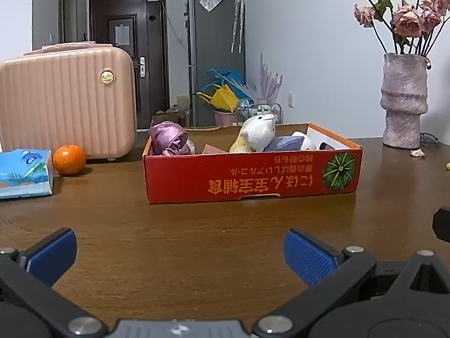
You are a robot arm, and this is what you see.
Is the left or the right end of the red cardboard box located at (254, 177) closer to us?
The left end.
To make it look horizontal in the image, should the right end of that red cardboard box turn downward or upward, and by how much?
Turn it downward by 3°.
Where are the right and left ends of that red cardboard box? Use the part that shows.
(364, 170) and (142, 183)
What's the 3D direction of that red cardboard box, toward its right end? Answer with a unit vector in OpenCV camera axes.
[0.99, -0.05, 0.13]
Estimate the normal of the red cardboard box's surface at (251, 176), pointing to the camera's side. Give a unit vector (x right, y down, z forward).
[0.13, 0.35, -0.93]
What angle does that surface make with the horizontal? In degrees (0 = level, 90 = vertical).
87°.
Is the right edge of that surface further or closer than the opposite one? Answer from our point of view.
Further.
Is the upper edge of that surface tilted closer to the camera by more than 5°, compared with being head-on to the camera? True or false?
True.
